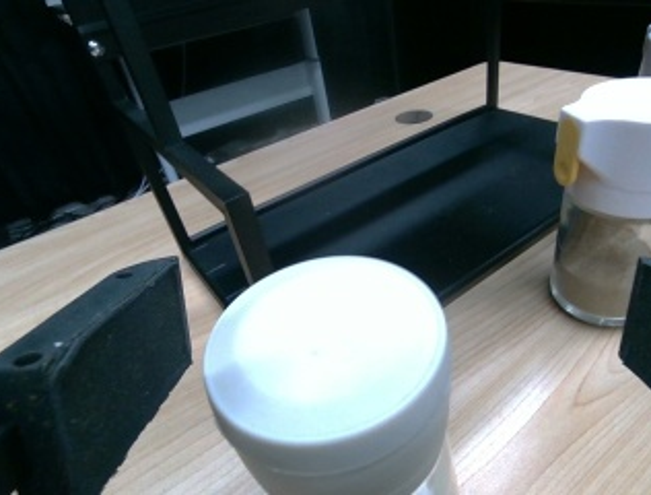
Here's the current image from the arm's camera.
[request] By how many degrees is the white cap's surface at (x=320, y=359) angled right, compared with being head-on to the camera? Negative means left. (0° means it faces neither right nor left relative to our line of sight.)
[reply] -12
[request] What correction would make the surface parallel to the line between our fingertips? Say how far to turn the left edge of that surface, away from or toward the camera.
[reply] turn it toward the camera by 6 deg
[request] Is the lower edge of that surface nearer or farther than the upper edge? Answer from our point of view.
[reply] nearer
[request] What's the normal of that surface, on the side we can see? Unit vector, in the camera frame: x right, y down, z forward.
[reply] x=-0.16, y=-0.78, z=-0.61
